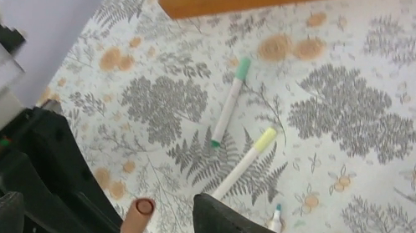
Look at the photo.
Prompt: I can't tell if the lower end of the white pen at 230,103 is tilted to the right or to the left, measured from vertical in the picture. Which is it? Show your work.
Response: Ends: lower 213,147; upper 247,57
Result: To the left

